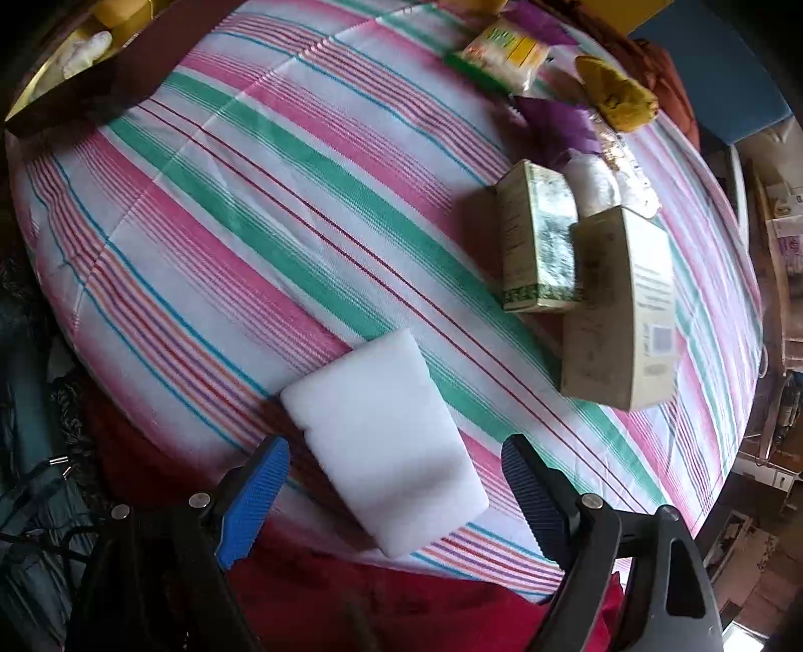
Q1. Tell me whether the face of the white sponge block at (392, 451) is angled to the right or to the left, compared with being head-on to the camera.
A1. right

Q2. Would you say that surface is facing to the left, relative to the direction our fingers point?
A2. no

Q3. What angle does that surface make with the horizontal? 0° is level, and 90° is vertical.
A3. 4 degrees

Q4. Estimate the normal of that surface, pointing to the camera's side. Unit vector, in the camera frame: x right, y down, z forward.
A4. (0.19, -0.09, -0.98)

